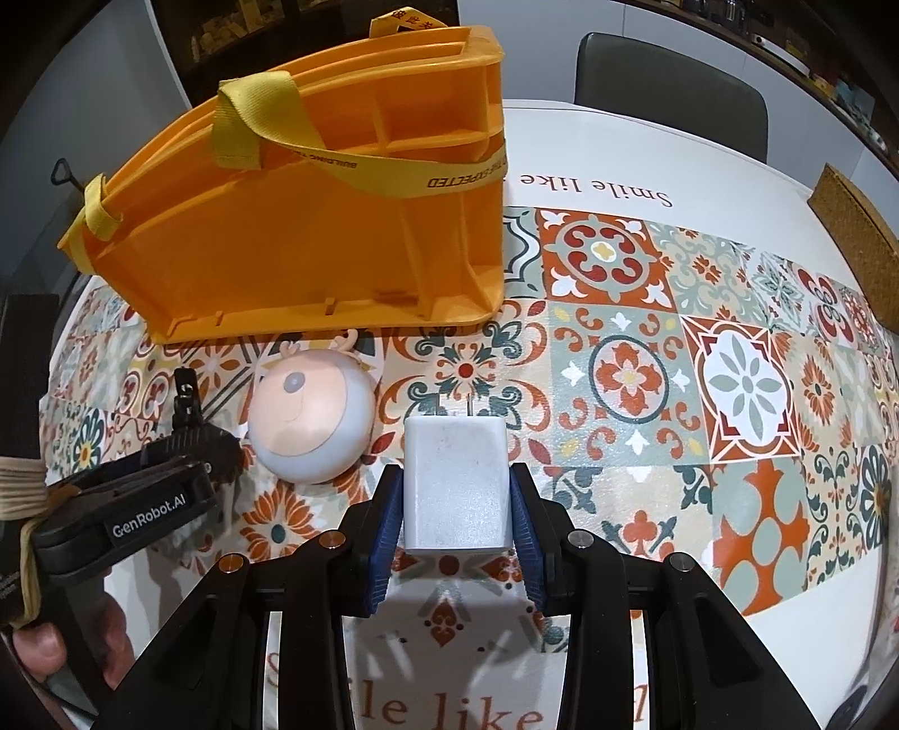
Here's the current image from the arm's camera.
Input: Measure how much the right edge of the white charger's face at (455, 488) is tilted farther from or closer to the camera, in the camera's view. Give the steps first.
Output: Normal (right, down, forward): [0.01, -0.38, -0.92]
Result: farther by 1 degree
